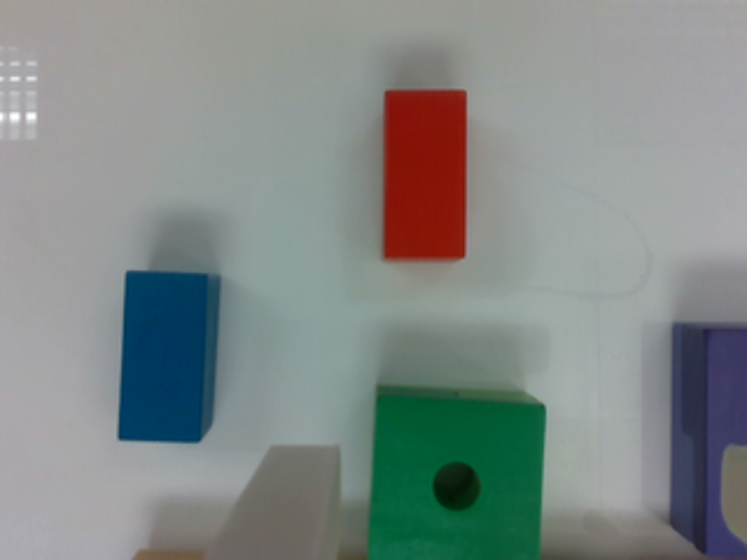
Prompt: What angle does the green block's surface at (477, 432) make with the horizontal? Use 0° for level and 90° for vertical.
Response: 1 deg.

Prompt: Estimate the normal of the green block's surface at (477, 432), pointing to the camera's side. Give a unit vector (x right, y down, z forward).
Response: (-0.01, -0.01, -1.00)

